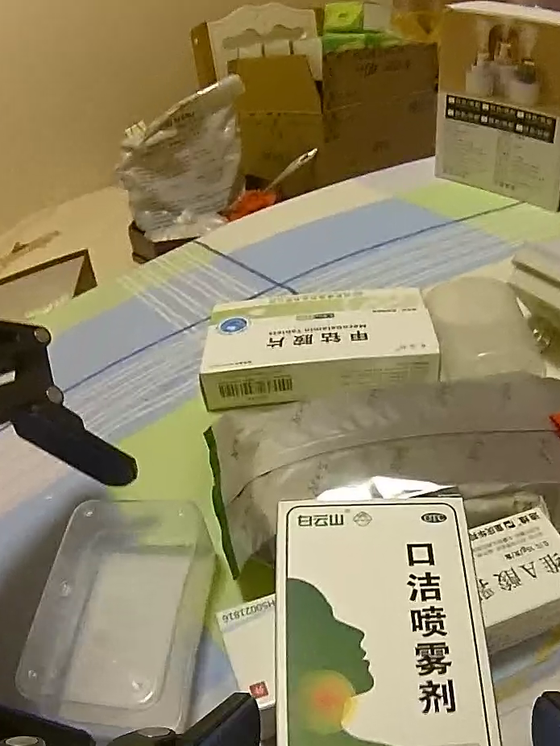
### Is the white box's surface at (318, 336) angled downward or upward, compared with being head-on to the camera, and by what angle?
55° up.

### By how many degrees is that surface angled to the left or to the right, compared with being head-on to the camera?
7° left.

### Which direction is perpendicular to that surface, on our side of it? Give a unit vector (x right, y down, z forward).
(-0.12, -0.79, -0.61)

